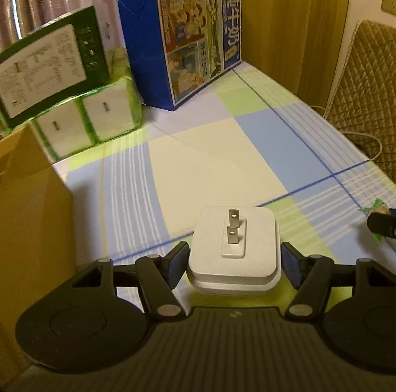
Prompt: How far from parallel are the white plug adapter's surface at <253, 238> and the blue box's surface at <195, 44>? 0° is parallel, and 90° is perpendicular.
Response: 87 deg

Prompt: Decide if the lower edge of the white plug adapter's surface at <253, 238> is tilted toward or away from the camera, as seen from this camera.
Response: Toward

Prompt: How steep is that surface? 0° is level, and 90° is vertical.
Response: 7 deg

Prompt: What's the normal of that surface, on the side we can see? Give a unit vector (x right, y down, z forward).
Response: (-0.13, -0.69, -0.72)

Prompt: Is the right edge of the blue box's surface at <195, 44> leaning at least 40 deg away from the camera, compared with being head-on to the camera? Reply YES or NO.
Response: YES

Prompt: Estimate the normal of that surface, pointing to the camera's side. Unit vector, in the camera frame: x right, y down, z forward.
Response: (0.83, 0.36, -0.43)

